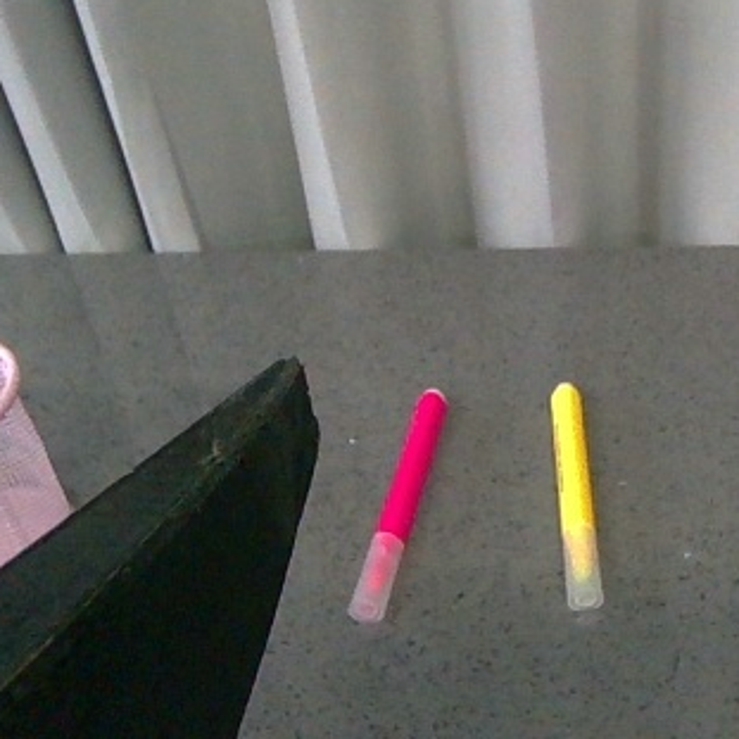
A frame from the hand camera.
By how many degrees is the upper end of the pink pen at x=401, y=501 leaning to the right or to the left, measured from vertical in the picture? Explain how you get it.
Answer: Ends: upper x=437, y=390; lower x=363, y=622
Result: 18 degrees to the right.
